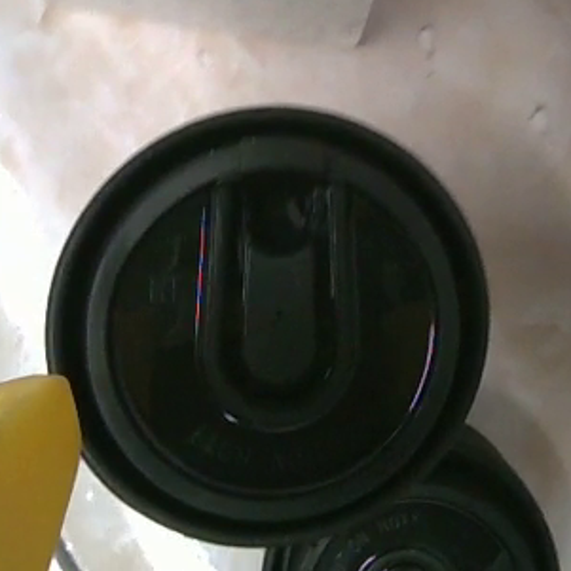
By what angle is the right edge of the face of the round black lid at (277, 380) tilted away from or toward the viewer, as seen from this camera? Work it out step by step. Normal (right, down, forward): x=0.01, y=0.04, z=-1.00
Result: 0°
